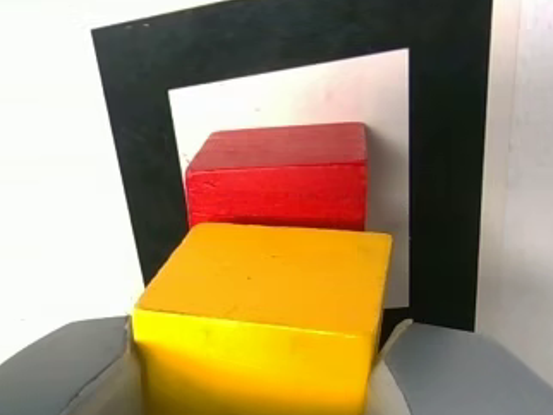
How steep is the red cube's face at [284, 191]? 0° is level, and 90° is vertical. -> 4 degrees
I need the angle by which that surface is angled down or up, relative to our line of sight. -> Down by 12 degrees
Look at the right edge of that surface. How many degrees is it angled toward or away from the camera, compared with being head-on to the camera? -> Toward by 5 degrees
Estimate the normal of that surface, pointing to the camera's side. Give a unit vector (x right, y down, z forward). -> [-0.10, 0.23, -0.97]
